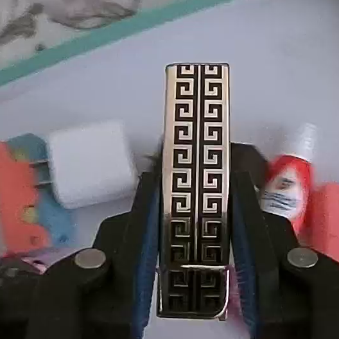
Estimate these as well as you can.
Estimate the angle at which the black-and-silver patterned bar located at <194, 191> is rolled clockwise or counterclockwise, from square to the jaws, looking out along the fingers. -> 0°
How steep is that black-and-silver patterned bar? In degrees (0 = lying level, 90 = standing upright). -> 8°
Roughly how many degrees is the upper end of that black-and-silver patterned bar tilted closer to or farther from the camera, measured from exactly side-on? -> 3° farther
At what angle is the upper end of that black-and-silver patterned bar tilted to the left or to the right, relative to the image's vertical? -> 0°
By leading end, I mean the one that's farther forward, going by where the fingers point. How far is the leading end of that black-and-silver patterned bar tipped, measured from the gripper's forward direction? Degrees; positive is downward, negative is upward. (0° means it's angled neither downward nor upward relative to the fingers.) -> -56
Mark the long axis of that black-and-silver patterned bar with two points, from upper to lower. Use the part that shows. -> <195, 62> and <194, 319>
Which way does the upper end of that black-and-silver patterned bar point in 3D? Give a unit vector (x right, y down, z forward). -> [0.02, -0.99, 0.11]
